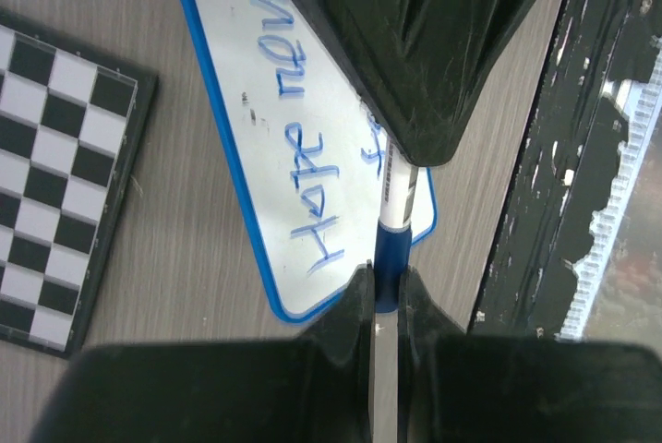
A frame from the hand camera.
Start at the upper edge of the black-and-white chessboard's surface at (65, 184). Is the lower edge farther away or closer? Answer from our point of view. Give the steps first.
Normal (right, down, forward): x=-0.10, y=0.21, z=-0.97
Result: farther away

